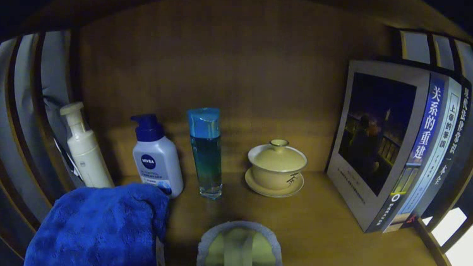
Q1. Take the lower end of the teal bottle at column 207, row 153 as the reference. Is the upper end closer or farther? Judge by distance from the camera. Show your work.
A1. Ends: upper column 203, row 108; lower column 212, row 199
Axis, lower to upper (right, down, forward): [-0.01, -0.95, -0.30]
Result: Closer

